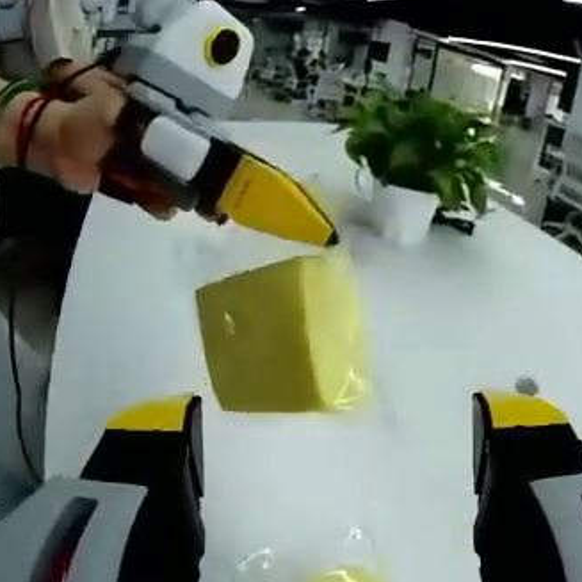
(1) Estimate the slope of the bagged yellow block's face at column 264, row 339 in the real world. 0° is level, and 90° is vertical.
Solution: 71 deg.
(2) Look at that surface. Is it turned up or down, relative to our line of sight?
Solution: Down.
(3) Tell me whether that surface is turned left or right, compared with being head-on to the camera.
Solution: Left.
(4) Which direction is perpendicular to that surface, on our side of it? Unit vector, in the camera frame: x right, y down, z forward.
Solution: x=-0.66, y=0.08, z=-0.75
